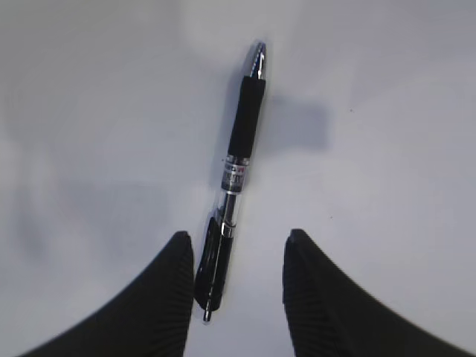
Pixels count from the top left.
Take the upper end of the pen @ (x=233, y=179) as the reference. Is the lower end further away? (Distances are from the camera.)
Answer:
yep
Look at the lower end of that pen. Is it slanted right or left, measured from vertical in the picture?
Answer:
left
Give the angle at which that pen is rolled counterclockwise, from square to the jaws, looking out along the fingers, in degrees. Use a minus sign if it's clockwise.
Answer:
-12
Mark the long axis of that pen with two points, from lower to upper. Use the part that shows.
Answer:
(x=201, y=320) and (x=263, y=42)
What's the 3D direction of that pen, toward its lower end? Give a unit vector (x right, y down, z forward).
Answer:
x=-0.21, y=0.94, z=0.28
